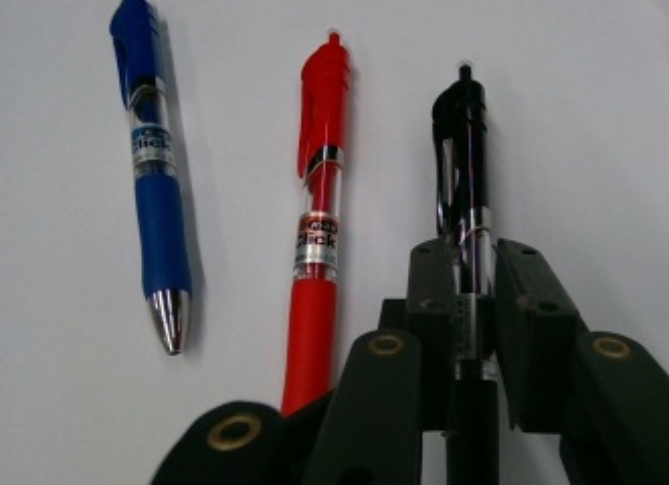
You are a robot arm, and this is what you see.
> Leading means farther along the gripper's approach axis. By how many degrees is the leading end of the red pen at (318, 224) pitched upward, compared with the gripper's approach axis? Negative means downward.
48
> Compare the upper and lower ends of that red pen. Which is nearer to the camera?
the lower end
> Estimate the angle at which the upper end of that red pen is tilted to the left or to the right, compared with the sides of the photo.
to the right by 3°
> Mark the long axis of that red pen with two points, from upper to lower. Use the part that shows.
(327, 32) and (309, 412)
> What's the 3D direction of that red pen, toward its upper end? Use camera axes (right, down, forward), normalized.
x=0.03, y=-0.91, z=0.42
